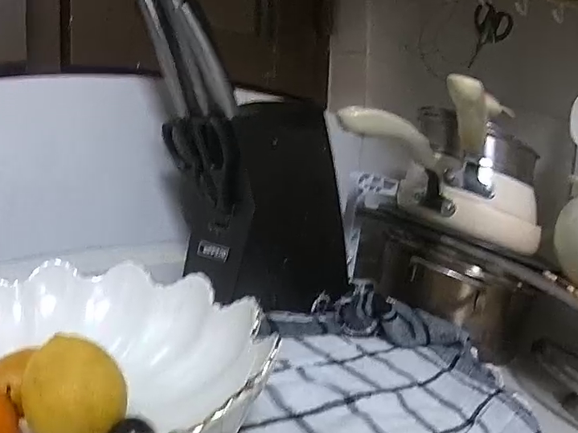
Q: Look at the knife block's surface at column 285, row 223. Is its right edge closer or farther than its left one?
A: farther
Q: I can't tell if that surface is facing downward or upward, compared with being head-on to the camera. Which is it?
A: down
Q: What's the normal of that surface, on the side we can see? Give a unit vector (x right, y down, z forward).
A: (0.65, 0.17, -0.74)
